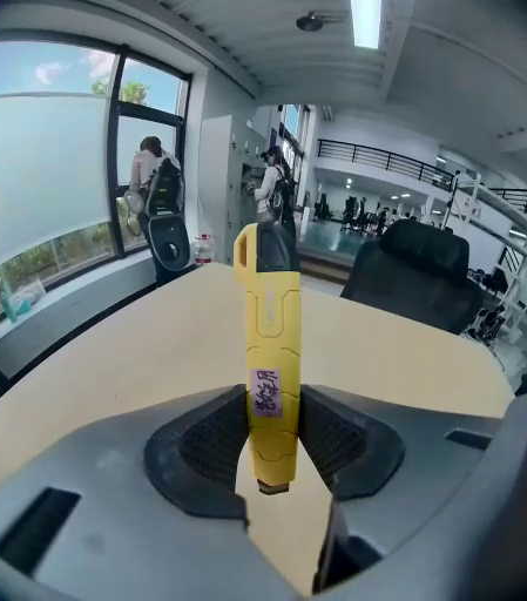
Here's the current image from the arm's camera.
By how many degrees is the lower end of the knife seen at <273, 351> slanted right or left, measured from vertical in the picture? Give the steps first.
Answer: Ends: lower <276, 493>; upper <271, 223>
Result: Right by 1 degree
